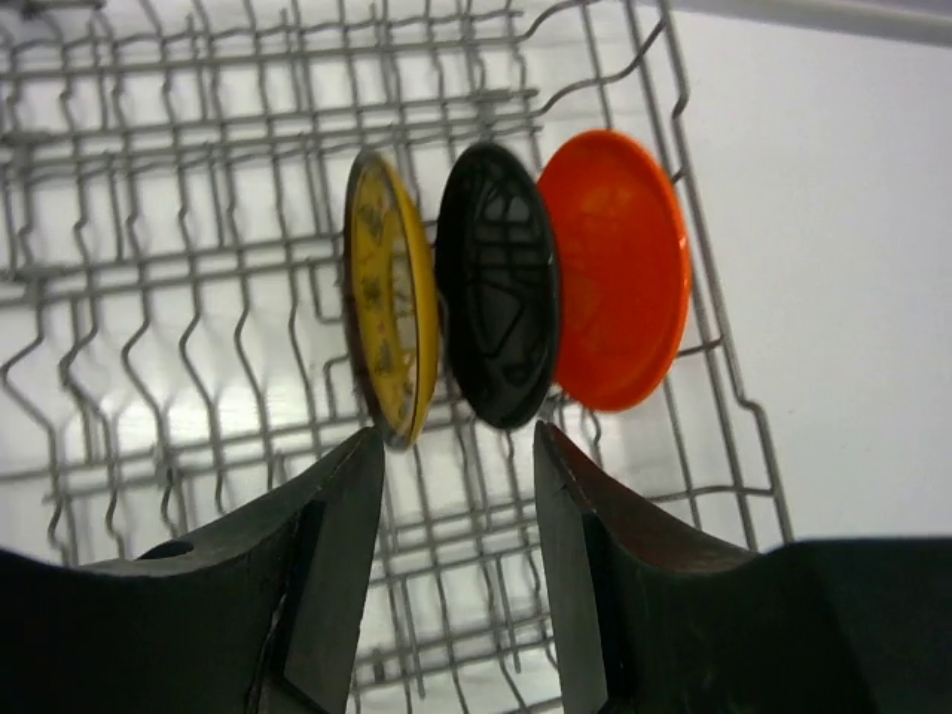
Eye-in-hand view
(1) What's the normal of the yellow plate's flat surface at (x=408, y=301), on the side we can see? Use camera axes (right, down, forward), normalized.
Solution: (-0.93, 0.10, -0.36)
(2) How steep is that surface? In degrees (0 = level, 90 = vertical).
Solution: 79 degrees.
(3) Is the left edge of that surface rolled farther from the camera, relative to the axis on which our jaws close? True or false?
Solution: True.
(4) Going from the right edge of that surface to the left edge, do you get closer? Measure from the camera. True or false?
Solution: False.
